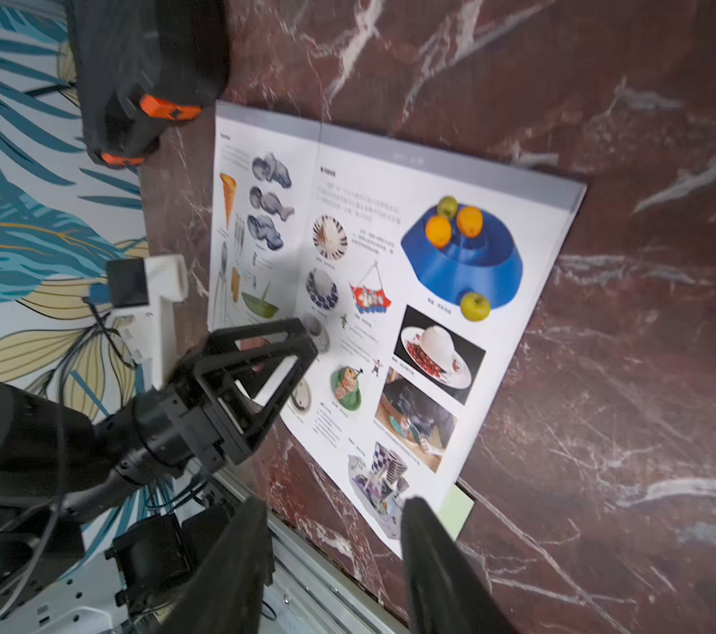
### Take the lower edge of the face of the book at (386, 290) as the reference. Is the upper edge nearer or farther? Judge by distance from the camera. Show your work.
Normal (right, down, forward): [-0.69, 0.17, -0.71]
Result: Nearer

